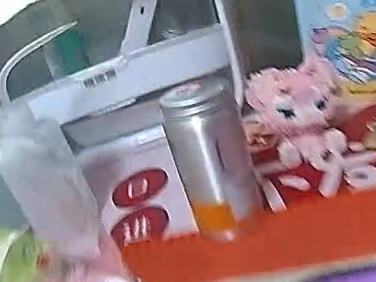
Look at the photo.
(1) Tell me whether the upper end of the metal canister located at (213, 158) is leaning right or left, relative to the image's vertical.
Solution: Left.
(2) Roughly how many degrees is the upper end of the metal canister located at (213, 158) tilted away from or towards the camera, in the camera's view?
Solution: Towards by 22°.
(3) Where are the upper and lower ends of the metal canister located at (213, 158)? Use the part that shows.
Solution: (191, 81) and (235, 235)
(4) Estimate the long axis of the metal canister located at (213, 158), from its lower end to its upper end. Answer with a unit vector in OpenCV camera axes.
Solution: [-0.29, -0.90, -0.31]
